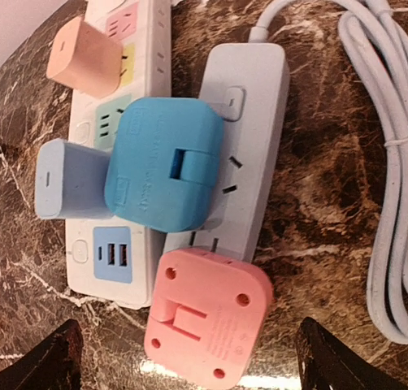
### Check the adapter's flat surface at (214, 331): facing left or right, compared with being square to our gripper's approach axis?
left

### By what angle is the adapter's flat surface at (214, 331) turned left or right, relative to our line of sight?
left by 25°

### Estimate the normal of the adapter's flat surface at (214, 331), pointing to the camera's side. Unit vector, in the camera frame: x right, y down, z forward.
[-0.43, -0.07, -0.90]

